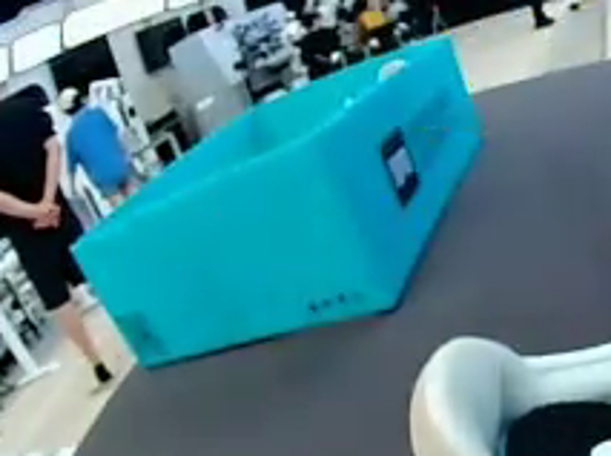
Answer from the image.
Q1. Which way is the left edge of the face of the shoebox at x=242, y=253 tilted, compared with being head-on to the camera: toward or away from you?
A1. Away from me

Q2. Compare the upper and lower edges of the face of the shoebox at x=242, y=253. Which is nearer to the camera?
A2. The upper edge

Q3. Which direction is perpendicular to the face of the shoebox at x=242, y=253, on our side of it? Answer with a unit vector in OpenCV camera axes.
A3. x=-0.38, y=0.49, z=-0.79

